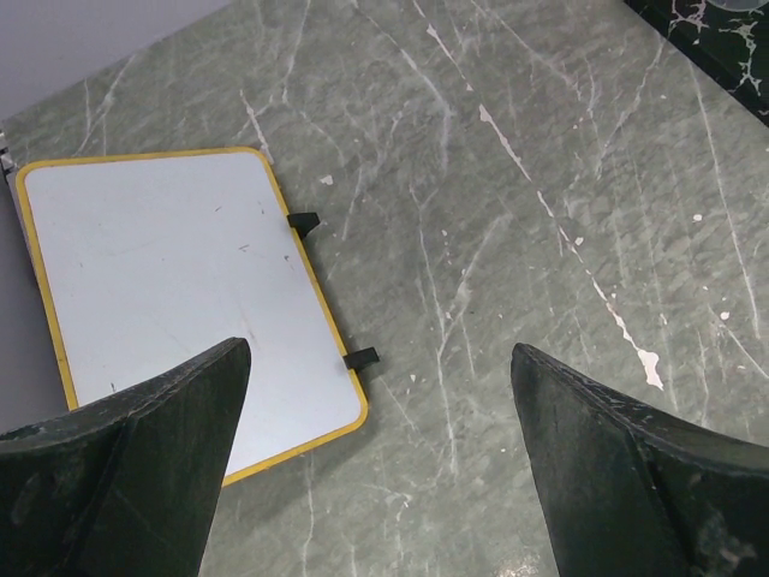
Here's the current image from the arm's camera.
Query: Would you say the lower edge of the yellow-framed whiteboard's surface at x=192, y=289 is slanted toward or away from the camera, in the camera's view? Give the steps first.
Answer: Normal (right, down, forward): [0.40, -0.42, -0.81]
Result: Toward.
